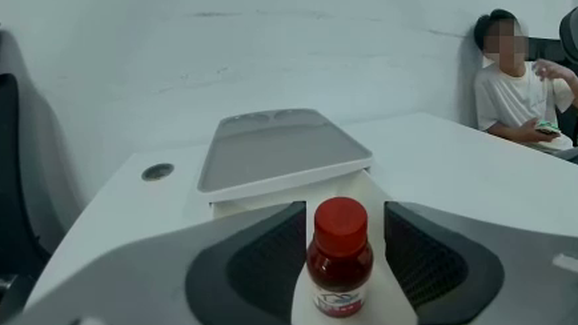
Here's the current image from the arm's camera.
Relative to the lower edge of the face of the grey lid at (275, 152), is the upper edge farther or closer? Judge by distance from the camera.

Farther.

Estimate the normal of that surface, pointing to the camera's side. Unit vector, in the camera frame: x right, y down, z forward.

(-0.10, -0.87, -0.49)

